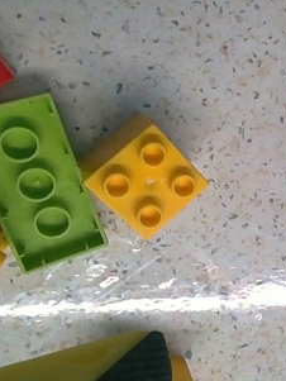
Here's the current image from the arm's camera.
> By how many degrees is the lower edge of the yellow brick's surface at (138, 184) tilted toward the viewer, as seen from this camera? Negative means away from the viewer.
-12
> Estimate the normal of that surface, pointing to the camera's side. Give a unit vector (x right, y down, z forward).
[0.11, 0.22, -0.97]
